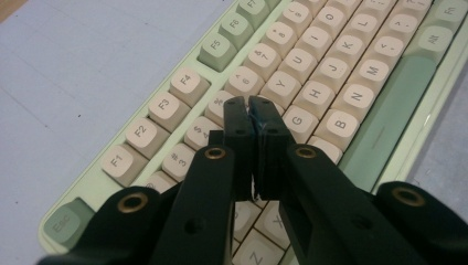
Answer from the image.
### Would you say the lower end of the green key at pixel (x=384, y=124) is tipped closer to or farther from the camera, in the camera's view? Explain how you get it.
Ends: lower (x=352, y=183); upper (x=421, y=57)
Axis, upper to lower (right, down, forward): [-0.58, 0.78, -0.23]
Result: Closer to the camera.

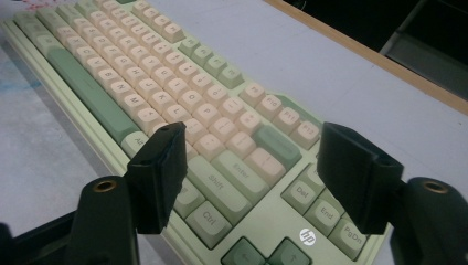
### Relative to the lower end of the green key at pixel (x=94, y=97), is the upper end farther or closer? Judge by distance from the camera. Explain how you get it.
Ends: upper (x=52, y=50); lower (x=129, y=136)
Axis, lower to upper (right, down, forward): [-0.71, -0.62, 0.34]
Result: Farther.

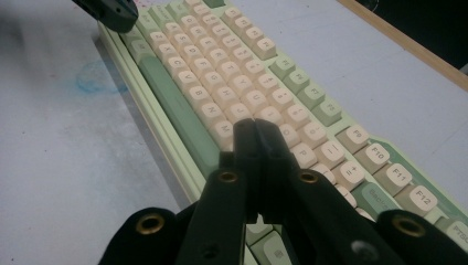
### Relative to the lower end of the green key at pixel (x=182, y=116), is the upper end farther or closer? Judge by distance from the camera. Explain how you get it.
Ends: upper (x=144, y=57); lower (x=216, y=170)
Axis, lower to upper (right, down, forward): [-0.54, -0.74, 0.41]
Result: Farther.

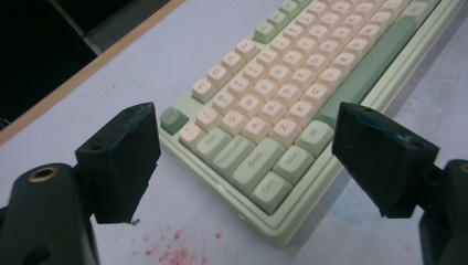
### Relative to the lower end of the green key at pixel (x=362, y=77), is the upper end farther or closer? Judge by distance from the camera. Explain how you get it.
Ends: upper (x=414, y=20); lower (x=320, y=122)
Axis, lower to upper (right, down, forward): [0.70, -0.67, 0.23]
Result: Farther.

